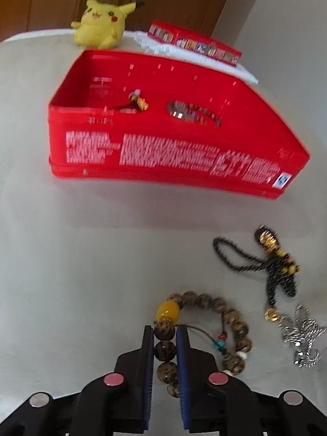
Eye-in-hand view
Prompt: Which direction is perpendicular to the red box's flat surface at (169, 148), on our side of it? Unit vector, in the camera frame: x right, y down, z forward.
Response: x=0.14, y=0.77, z=-0.62

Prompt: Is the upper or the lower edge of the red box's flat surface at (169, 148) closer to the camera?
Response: Upper.

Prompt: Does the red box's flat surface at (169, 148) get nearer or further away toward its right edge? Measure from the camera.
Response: Further away.

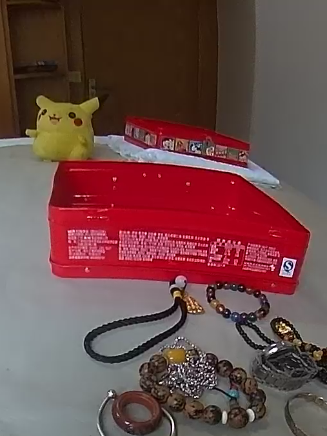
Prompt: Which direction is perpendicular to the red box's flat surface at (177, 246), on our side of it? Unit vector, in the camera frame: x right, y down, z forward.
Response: x=0.17, y=0.31, z=-0.94

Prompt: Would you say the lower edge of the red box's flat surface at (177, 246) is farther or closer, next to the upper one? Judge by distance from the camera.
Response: Farther.

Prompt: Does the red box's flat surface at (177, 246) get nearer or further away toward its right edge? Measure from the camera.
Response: Further away.

